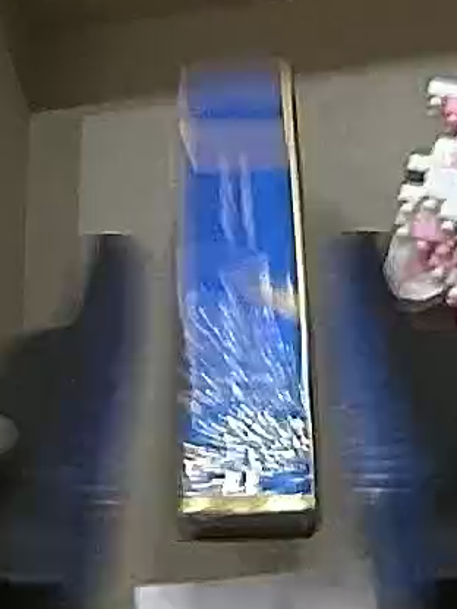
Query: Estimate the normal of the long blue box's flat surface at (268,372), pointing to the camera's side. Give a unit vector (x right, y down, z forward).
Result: (-0.05, -0.32, -0.95)
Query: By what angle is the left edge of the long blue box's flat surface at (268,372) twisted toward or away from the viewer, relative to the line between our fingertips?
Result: 4 degrees away
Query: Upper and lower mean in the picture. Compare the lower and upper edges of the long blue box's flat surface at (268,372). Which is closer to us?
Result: Lower
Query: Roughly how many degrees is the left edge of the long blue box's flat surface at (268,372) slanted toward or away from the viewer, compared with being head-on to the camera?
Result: 1 degree away
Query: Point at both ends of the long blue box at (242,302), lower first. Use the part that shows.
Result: (252,536) and (232,67)
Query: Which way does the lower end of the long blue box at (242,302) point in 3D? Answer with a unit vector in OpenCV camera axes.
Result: (0.03, 0.94, -0.33)
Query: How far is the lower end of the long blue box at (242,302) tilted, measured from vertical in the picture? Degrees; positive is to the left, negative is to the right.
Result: -2
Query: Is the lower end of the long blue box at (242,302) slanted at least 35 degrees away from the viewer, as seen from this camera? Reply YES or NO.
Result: NO
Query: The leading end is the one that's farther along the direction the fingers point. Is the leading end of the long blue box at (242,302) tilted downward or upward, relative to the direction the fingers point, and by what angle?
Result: 38 degrees up
